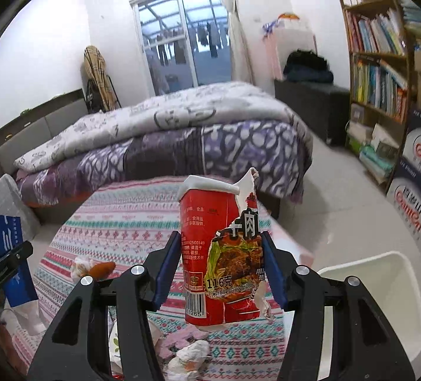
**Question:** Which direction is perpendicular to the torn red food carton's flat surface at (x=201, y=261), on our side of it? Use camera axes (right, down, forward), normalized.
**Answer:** x=0.10, y=-0.32, z=-0.94

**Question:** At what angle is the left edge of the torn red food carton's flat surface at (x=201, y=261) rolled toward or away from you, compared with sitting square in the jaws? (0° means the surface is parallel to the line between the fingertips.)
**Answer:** 9 deg toward me

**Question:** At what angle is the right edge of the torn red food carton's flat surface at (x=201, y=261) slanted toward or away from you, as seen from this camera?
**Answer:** 3 deg away from me

